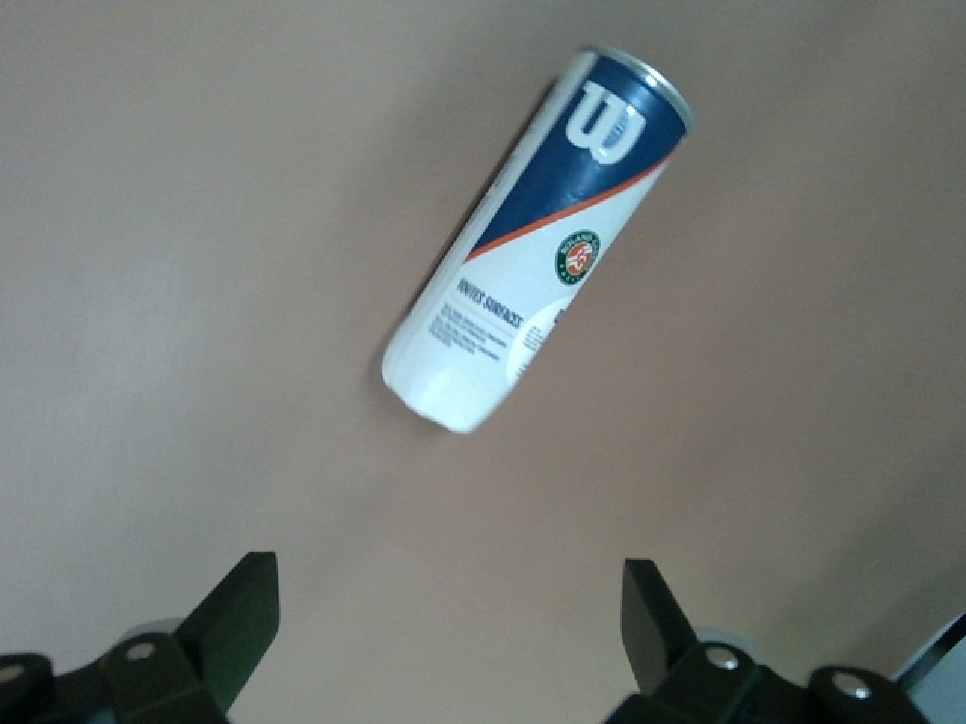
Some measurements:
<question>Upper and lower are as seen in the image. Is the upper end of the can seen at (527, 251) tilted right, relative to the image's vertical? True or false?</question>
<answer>True</answer>
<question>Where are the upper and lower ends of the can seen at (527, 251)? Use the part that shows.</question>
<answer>(650, 67) and (418, 413)</answer>
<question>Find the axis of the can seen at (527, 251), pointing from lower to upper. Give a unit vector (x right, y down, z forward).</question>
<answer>x=0.56, y=-0.82, z=-0.16</answer>
